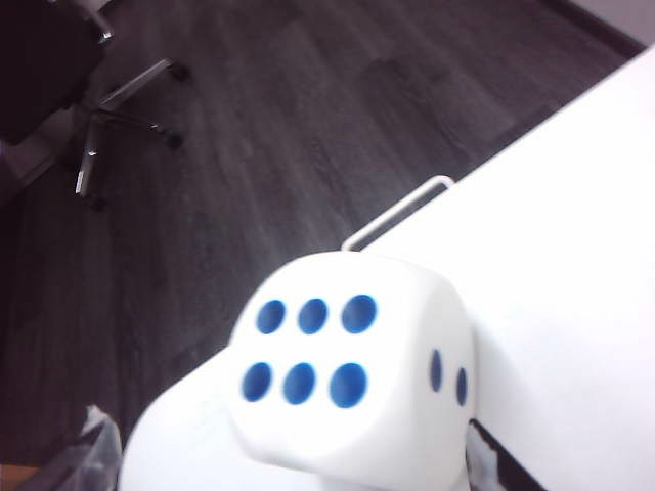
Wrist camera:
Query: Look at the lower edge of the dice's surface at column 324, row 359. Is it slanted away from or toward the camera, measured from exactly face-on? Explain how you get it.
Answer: Normal (right, down, forward): x=-0.47, y=-0.46, z=-0.75
Result: toward
